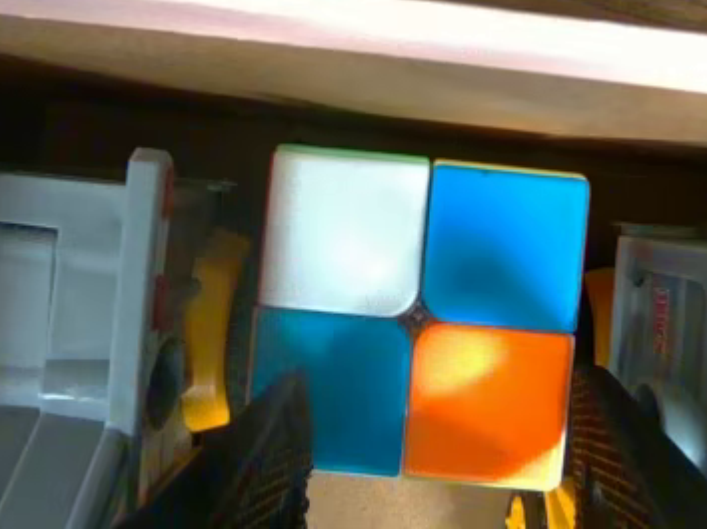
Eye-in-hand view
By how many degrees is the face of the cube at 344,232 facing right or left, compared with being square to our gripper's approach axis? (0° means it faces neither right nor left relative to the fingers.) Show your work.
Normal (right, down, forward): x=-0.04, y=0.08, z=-1.00
Fingers: x=0.10, y=-0.54, z=0.83
Result: Right by 5 degrees.
